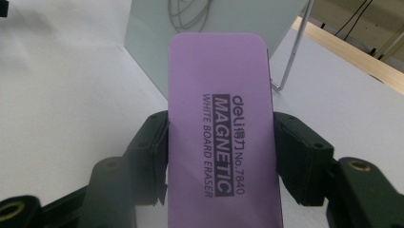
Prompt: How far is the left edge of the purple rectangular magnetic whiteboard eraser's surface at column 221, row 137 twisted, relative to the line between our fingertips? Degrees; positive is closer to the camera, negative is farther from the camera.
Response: 0

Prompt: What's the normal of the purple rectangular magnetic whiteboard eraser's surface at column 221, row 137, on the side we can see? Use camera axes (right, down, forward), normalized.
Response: [0.02, -0.16, -0.99]

